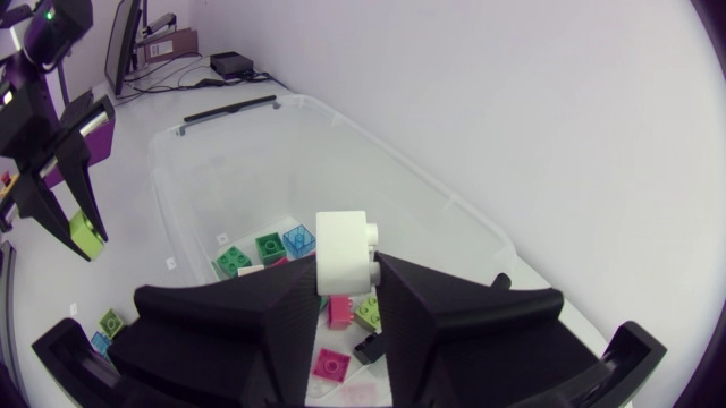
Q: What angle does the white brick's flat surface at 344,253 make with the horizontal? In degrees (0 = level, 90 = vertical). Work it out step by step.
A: Normal (right, down, forward): [0.06, -0.30, -0.95]
Up: [0.19, -0.71, -0.68]
Result: 29 deg
